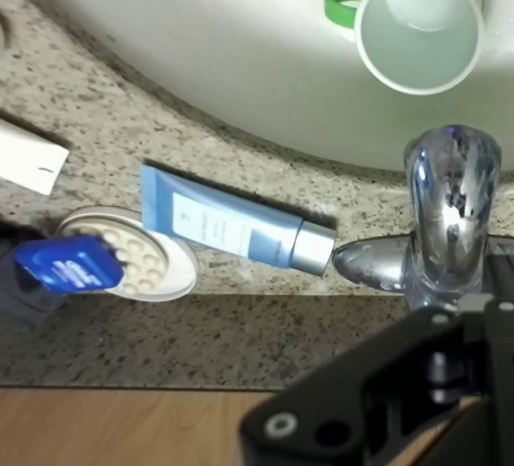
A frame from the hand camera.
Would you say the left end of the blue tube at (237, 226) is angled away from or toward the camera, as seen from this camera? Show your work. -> Ends: left (129, 194); right (331, 254)
Axis, right to left (right, down, forward): (-0.94, -0.30, 0.19)
Result: away
